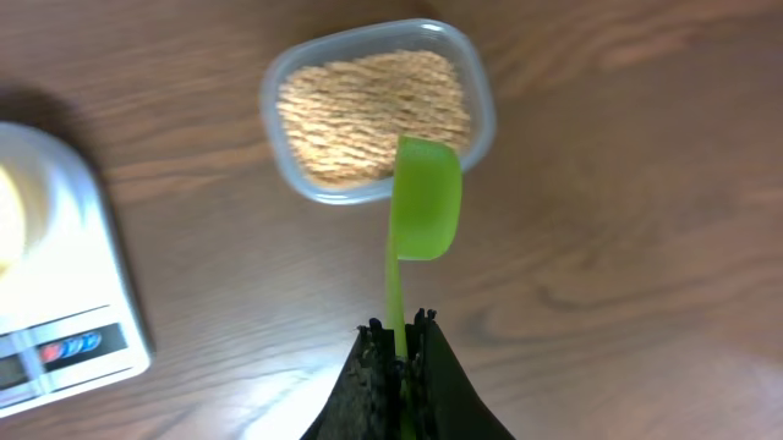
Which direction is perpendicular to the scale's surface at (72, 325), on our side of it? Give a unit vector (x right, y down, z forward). [0.17, 0.08, -0.98]
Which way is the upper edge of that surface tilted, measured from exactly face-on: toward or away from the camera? toward
